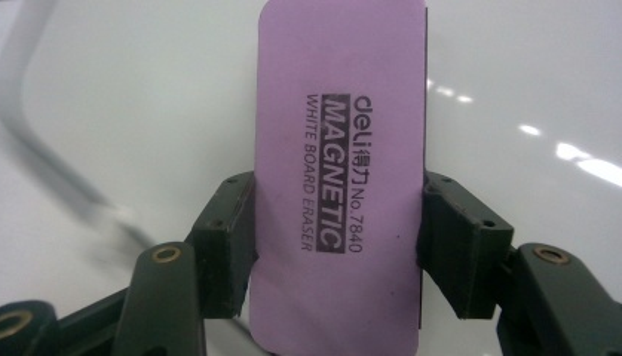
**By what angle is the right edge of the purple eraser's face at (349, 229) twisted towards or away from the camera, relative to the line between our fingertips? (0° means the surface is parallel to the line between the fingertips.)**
Towards by 6°

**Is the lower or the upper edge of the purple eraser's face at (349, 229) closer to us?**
Upper

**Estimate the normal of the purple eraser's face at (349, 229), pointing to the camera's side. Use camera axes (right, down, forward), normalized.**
(-0.08, 0.13, -0.99)

